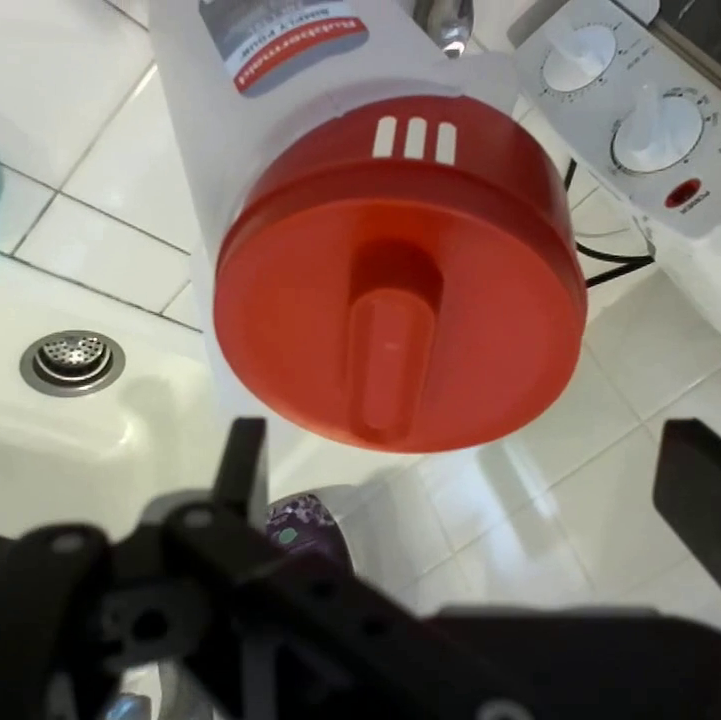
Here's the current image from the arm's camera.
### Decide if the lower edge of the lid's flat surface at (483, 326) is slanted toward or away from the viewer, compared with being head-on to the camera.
away

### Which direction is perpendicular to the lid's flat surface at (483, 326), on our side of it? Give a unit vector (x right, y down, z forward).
x=-0.12, y=0.69, z=-0.71

